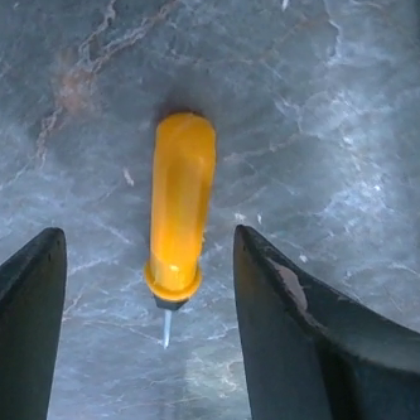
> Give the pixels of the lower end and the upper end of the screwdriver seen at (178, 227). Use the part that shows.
(165, 347) and (190, 112)
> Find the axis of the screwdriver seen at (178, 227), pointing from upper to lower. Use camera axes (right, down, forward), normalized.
[-0.11, 0.64, 0.76]
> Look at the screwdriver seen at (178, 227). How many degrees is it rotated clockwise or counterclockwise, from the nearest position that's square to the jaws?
2 degrees clockwise
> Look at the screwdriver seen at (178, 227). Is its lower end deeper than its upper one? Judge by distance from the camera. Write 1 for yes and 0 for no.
1
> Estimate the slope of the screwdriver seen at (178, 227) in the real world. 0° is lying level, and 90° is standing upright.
6 degrees
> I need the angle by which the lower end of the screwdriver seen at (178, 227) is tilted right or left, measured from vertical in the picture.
6 degrees left
